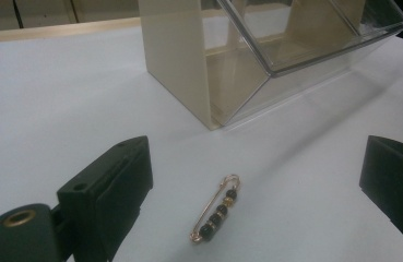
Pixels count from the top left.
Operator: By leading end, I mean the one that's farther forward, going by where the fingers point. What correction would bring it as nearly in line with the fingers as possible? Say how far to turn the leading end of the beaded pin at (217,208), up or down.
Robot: Turn it 20° down.
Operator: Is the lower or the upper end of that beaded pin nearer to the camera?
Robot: Lower.
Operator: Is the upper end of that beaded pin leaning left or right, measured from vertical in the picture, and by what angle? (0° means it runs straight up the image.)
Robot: 30° right.
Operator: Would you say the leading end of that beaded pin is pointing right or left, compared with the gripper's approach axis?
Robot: Right.
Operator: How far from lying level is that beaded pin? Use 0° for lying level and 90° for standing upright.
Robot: 2°.
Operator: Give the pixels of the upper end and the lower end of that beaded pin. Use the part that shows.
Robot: (236,175) and (196,244)
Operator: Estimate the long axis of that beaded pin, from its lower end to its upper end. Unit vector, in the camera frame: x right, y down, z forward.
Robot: [0.50, -0.55, 0.67]
